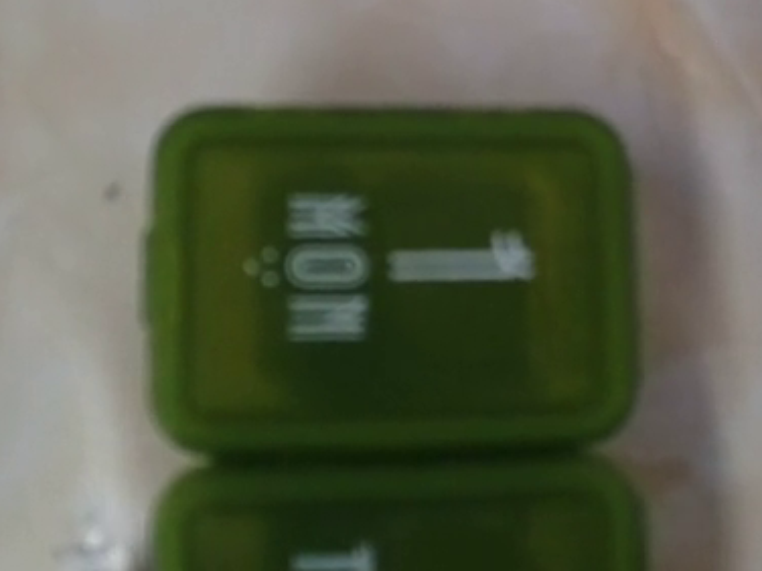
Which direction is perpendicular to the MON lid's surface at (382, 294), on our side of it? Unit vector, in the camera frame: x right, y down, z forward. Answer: (0.07, -0.02, -1.00)
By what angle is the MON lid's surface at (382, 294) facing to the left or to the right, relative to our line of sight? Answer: to the right by 4 degrees
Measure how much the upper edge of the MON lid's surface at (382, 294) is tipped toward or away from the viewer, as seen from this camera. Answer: away from the viewer by 1 degree
